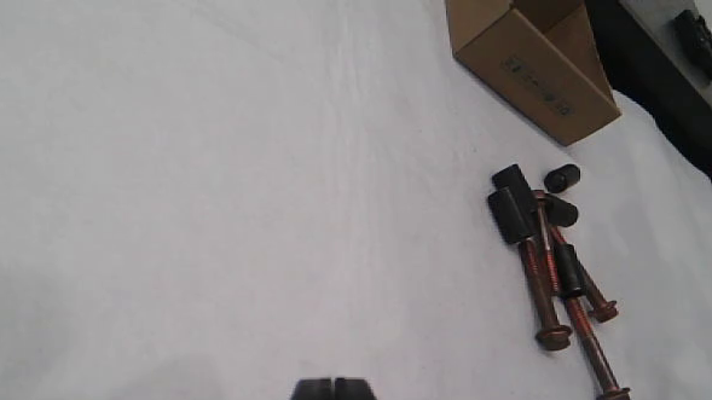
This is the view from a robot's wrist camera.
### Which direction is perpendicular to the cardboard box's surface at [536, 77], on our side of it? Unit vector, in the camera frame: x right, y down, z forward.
[0.01, 0.77, -0.63]

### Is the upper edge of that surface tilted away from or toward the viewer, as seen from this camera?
toward

